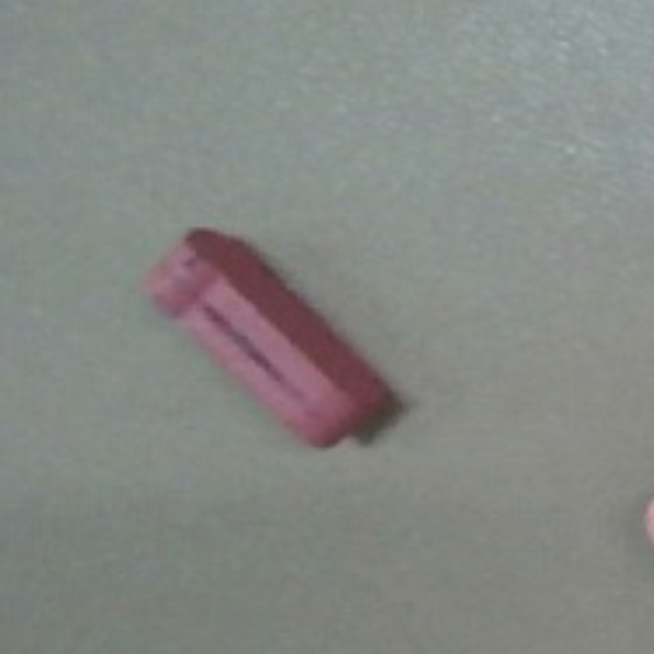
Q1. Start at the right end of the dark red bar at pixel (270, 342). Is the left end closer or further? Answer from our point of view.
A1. further

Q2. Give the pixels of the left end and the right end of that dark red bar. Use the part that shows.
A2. (170, 245) and (363, 432)

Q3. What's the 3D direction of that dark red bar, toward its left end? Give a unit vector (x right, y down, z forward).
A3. (-0.63, -0.71, 0.32)

